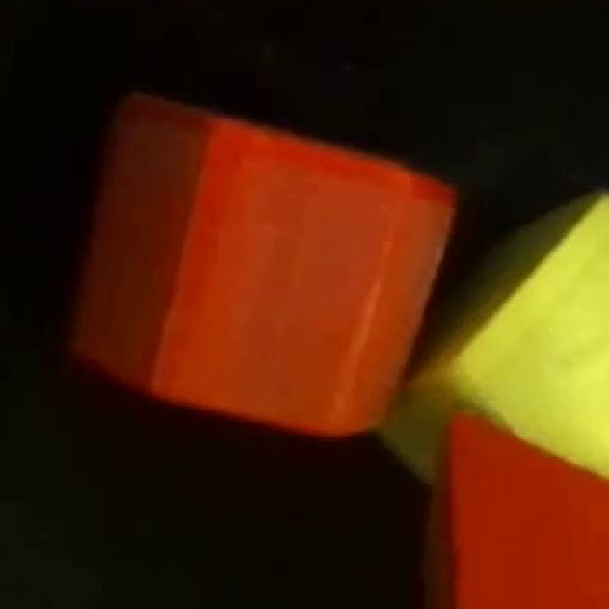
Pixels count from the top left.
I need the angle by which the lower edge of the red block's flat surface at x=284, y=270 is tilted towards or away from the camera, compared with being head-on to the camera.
4° away from the camera.
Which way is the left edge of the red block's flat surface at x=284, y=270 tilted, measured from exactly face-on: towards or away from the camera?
Towards the camera.
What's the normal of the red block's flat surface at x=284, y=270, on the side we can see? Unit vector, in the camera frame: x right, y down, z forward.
x=0.22, y=0.09, z=-0.97
